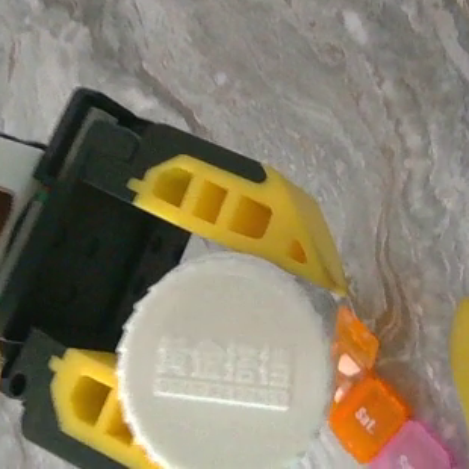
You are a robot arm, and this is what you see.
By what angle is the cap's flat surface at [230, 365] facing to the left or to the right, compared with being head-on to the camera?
0 degrees
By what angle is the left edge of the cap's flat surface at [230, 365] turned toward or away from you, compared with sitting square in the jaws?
1 degree away from me
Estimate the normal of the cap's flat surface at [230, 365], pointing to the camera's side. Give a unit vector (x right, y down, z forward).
x=0.00, y=-0.06, z=-1.00
